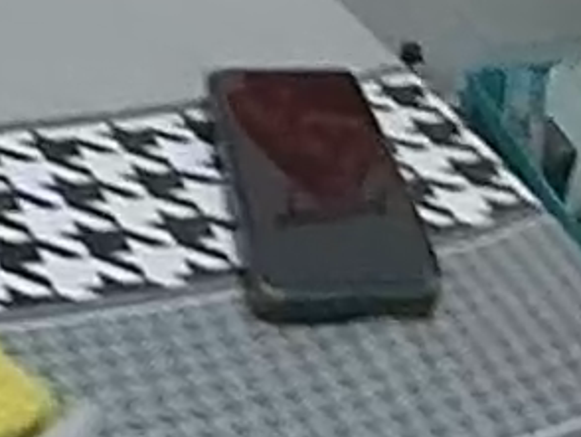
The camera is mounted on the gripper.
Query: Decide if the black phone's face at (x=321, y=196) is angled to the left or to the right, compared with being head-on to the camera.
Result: Right.
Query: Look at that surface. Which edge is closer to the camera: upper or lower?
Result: Lower.
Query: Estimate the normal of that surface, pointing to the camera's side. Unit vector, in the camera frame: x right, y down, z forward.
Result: [0.16, -0.80, -0.58]
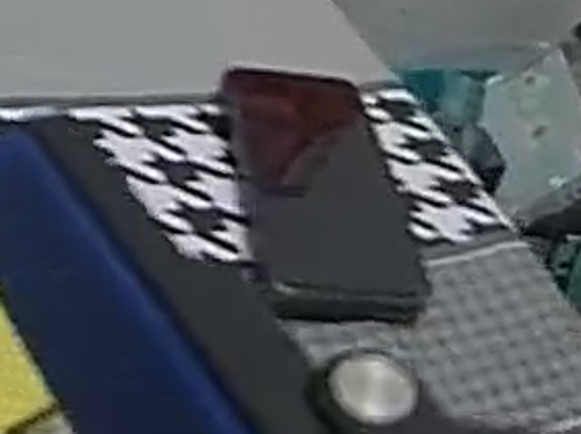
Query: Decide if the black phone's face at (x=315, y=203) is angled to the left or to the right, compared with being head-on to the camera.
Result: Right.
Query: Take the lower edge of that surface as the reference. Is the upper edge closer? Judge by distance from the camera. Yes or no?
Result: No.
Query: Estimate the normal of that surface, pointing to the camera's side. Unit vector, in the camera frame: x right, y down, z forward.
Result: [0.30, -0.76, -0.57]
